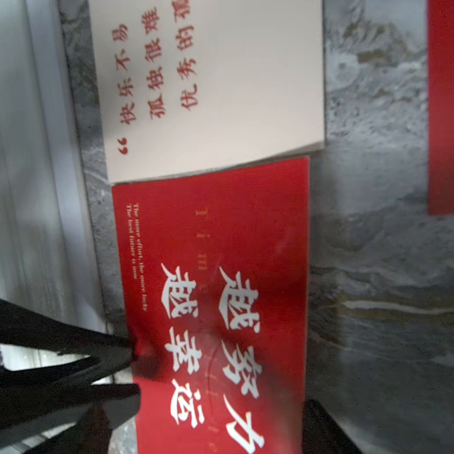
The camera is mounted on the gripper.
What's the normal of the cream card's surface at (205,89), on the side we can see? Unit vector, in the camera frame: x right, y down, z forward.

(-0.43, 0.08, -0.90)

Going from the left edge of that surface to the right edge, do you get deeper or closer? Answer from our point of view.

Closer

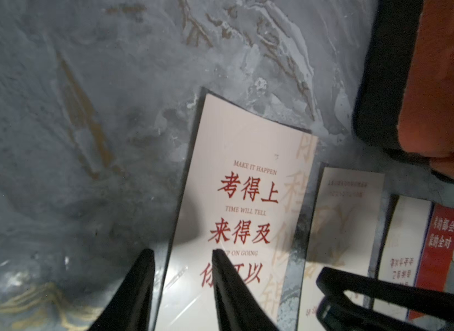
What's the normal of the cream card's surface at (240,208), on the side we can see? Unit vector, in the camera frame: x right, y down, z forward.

(0.57, 0.13, -0.81)

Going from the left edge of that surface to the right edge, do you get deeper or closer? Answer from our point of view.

Deeper

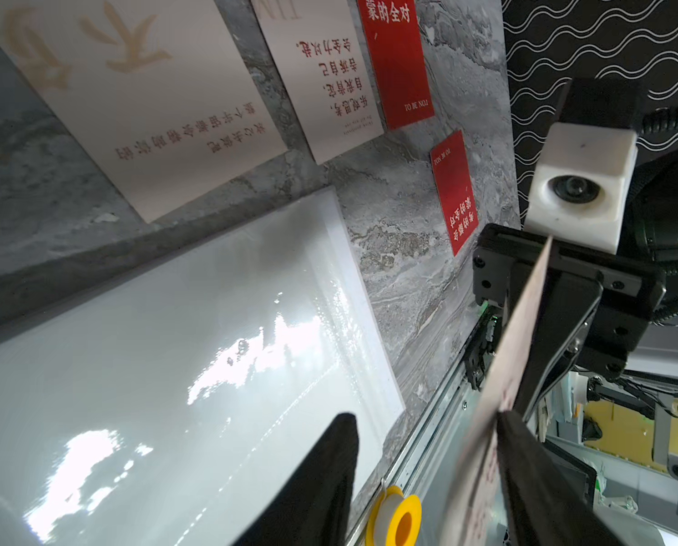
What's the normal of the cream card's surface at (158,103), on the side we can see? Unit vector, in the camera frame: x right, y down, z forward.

(0.65, 0.05, -0.75)

